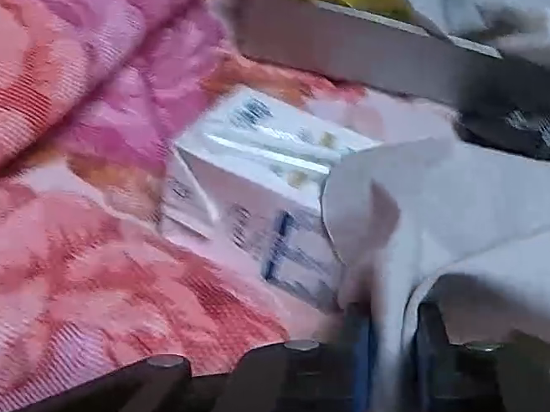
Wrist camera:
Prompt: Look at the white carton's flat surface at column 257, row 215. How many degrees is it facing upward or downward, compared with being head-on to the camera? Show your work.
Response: Normal (right, down, forward): (-0.36, 0.39, -0.84)
Result: downward by 26 deg

